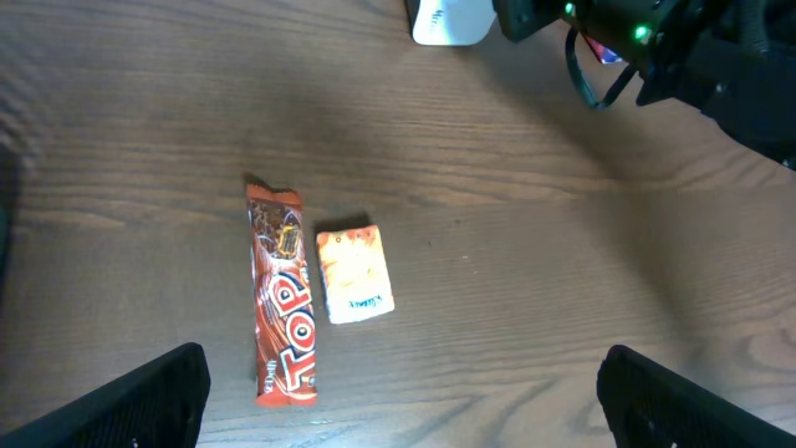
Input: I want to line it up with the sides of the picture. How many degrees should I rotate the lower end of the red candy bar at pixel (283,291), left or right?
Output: Turn it 4 deg left
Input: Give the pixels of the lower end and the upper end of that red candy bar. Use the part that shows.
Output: (291,408) and (276,182)
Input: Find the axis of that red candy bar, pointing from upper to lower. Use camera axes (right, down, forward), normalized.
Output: (0.12, 0.97, -0.22)
